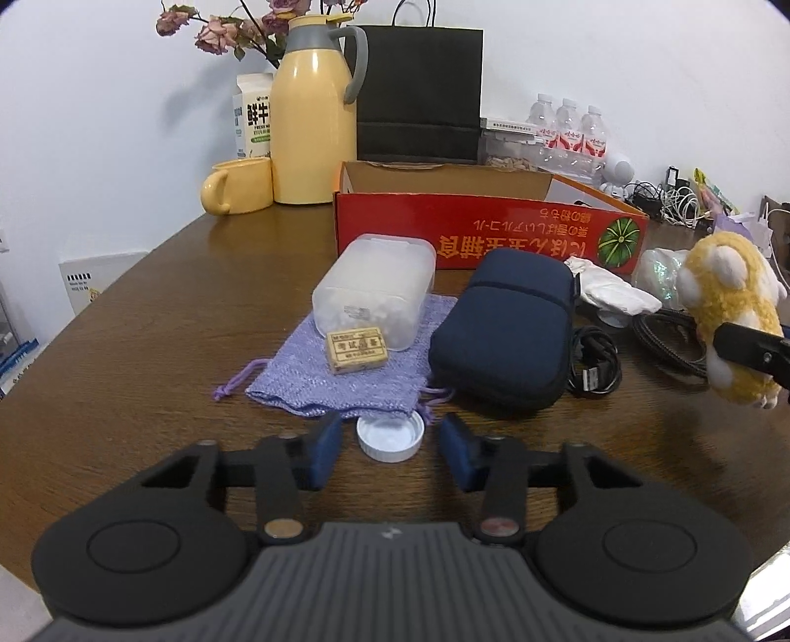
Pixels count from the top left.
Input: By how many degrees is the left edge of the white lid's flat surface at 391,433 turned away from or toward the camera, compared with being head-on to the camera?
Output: Toward the camera by 3 deg.
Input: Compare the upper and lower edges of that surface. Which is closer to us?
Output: The lower edge.
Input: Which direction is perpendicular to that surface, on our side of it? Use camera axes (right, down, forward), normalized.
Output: x=0.05, y=-0.83, z=-0.56
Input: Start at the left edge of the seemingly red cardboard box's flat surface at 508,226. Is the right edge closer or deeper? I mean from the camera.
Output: Deeper.
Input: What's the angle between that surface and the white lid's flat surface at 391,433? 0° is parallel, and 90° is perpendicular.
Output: 90 deg.
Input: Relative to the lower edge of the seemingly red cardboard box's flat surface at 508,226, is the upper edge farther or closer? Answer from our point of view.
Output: Closer.
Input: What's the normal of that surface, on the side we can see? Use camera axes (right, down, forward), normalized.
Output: x=0.11, y=0.57, z=-0.81
